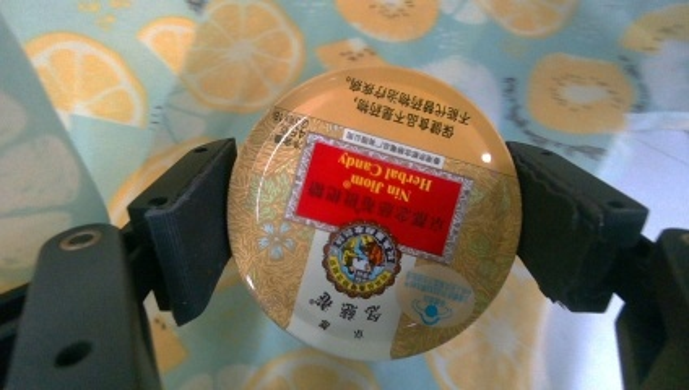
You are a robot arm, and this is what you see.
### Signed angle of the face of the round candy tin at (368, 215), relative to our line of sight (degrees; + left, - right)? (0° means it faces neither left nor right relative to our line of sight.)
-5

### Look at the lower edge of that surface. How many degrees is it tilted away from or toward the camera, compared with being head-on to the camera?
away from the camera by 3°

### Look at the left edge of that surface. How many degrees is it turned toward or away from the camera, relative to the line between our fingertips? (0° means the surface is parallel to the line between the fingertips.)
toward the camera by 1°

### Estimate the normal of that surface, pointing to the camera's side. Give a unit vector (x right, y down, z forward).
[0.02, -0.01, -1.00]

